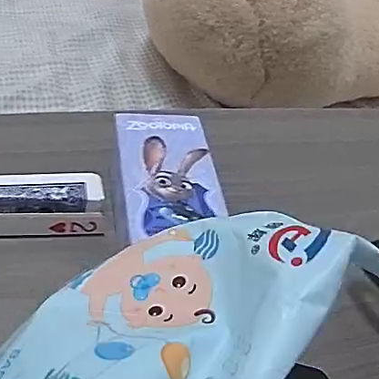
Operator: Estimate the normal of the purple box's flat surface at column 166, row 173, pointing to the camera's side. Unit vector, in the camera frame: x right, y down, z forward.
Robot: [0.19, -0.71, -0.68]
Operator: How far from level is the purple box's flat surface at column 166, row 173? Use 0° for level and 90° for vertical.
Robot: 0°
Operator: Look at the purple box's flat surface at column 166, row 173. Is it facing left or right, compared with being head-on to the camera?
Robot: right
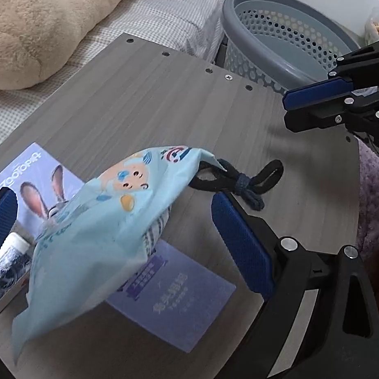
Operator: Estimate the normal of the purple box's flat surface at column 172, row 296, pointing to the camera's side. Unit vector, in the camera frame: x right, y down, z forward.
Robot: [0.22, -0.40, -0.89]
